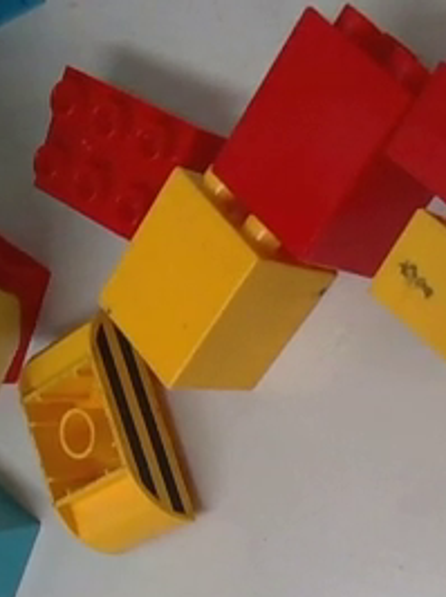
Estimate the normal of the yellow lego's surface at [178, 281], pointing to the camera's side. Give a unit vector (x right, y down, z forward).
[-0.63, -0.08, -0.77]
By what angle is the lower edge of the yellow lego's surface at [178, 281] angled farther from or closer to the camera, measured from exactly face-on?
Closer by 7°
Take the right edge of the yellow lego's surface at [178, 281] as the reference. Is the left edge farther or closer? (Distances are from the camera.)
Farther
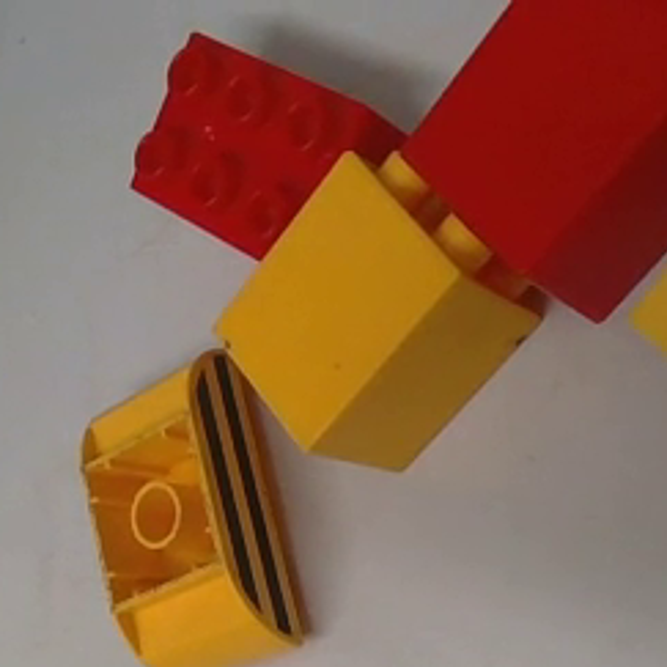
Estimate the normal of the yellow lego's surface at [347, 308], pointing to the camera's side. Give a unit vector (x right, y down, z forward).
[-0.56, -0.21, -0.80]
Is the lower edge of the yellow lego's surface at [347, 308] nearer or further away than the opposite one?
Nearer
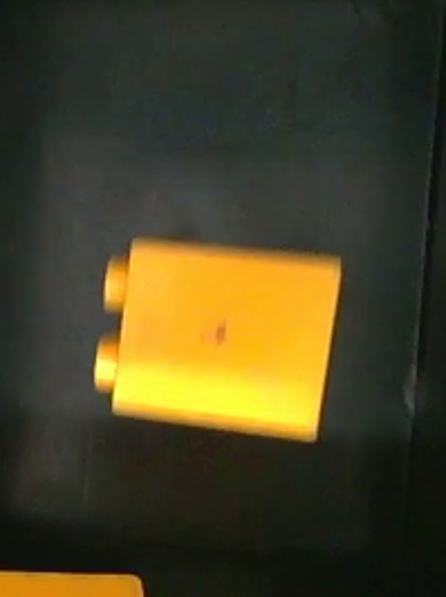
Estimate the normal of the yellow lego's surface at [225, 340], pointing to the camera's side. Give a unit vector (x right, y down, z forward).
[-0.04, -0.04, -1.00]
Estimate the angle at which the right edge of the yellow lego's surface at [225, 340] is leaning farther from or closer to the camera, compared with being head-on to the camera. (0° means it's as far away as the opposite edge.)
Closer by 2°
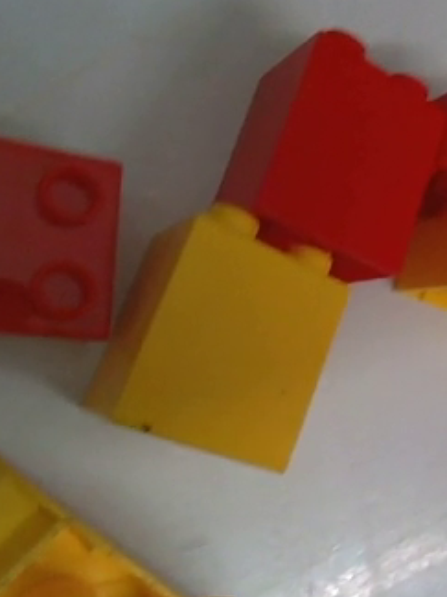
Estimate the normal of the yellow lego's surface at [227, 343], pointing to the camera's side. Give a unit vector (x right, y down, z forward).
[0.29, -0.06, -0.95]
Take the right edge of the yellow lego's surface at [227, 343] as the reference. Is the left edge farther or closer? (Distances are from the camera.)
Closer
